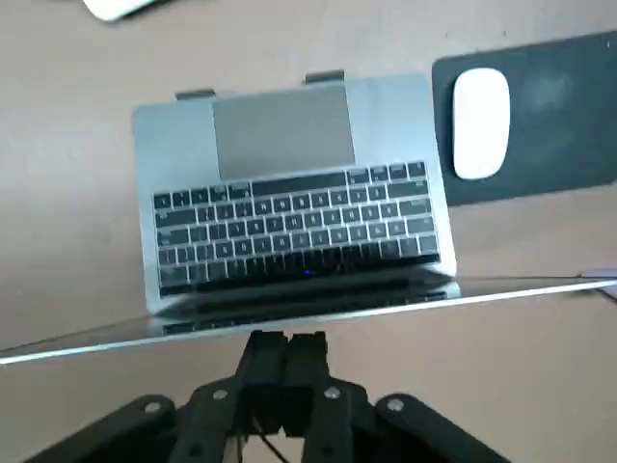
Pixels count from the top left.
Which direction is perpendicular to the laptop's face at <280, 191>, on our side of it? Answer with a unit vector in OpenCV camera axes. [-0.02, -0.05, -1.00]
